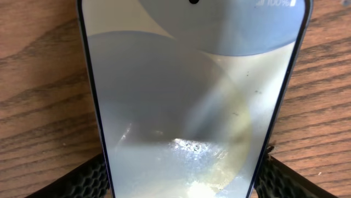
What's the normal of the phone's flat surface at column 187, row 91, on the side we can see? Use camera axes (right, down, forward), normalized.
[-0.01, 0.45, -0.89]
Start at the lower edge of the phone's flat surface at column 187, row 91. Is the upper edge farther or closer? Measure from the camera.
Closer
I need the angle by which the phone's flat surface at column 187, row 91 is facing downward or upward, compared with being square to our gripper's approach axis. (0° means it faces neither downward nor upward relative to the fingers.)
0 degrees
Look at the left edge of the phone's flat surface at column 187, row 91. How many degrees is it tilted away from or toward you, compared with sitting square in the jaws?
0 degrees
